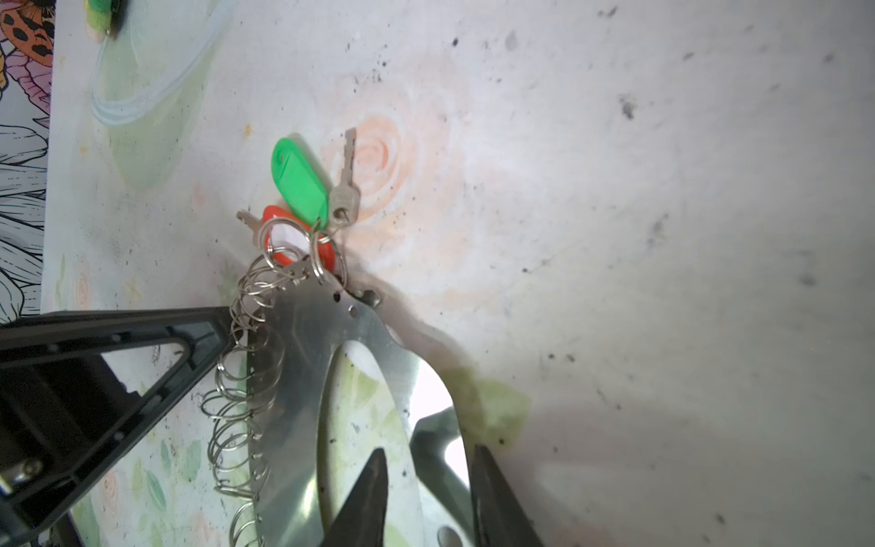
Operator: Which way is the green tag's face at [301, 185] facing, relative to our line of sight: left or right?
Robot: left
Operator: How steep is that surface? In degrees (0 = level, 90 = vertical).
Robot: 2 deg
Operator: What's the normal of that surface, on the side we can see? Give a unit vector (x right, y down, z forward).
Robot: [-0.50, -0.01, -0.86]
